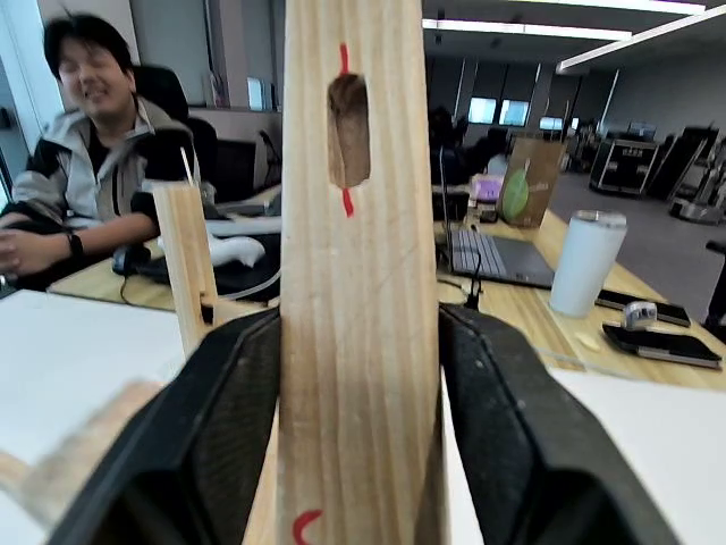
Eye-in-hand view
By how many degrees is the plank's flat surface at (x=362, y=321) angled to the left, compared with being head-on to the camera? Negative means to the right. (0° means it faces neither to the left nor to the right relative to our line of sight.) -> 8
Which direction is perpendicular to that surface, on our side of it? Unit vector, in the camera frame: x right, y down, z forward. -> (-0.14, -0.16, -0.98)
